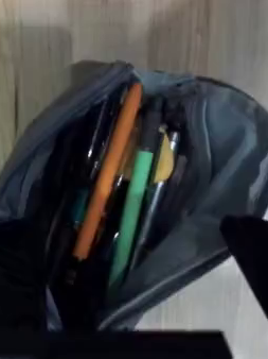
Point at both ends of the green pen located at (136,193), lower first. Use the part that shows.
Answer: (114,286) and (158,96)
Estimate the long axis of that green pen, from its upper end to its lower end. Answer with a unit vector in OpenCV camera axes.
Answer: (-0.22, 0.97, 0.10)
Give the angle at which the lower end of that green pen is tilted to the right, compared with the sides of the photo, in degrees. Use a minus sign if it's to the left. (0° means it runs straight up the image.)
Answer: -13
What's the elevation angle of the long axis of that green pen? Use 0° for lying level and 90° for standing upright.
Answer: 0°
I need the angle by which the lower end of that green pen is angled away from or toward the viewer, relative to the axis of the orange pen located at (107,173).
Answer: 3° away from the viewer
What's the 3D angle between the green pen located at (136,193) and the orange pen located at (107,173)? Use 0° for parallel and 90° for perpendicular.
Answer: 7°
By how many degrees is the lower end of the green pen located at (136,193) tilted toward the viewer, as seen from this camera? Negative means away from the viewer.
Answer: -8
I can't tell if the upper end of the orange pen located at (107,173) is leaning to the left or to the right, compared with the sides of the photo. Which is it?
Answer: to the right
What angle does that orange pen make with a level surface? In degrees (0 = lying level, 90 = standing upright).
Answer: 0°
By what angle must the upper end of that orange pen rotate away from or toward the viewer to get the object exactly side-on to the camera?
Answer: turn it 3° away from the viewer
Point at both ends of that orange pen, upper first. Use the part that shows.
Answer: (138,82) and (78,259)
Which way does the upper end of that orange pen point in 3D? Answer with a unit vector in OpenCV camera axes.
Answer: (0.32, -0.95, -0.04)
